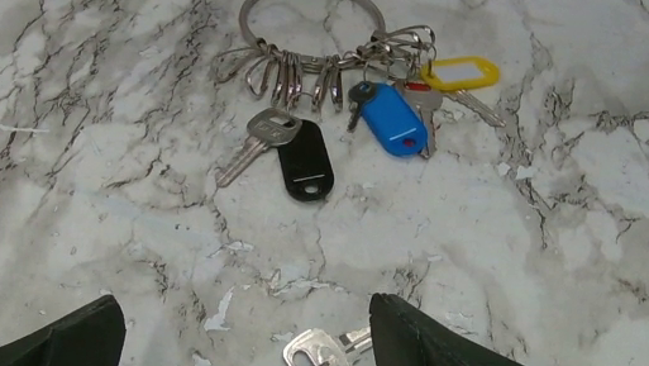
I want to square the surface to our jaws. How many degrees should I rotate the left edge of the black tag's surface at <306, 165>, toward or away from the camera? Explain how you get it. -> Normal (right, down, forward): x=0.04, y=-0.61, z=-0.79
Line between the fingertips: x=0.99, y=0.00, z=0.12
Result: turn it 3 degrees toward the camera
